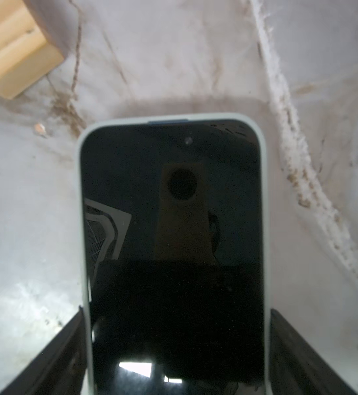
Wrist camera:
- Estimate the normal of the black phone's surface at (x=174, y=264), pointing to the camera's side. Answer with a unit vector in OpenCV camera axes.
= (-0.04, 0.01, -1.00)
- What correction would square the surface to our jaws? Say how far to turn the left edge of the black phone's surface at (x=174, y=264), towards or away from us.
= Turn it 3° towards us
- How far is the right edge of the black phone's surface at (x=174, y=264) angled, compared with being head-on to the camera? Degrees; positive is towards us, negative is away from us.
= 4
